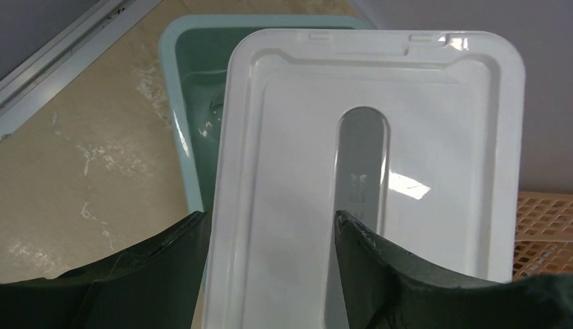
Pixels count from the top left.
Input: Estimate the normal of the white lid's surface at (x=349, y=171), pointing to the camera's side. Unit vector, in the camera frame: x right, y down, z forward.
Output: x=-0.09, y=-0.05, z=-0.99
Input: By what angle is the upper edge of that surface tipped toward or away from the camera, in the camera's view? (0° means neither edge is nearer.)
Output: Away by 2°
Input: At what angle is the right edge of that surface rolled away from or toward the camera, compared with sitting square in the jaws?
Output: Toward by 5°
